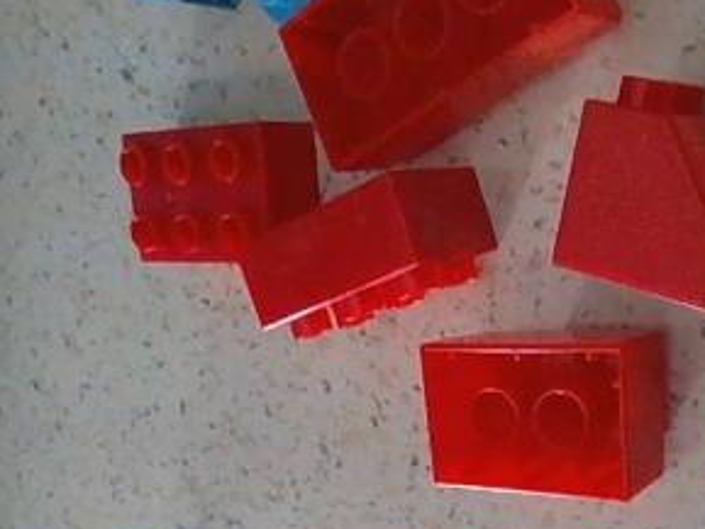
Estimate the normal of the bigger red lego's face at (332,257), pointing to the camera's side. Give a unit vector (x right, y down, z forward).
[-0.62, 0.09, -0.78]

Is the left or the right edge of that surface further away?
the left edge

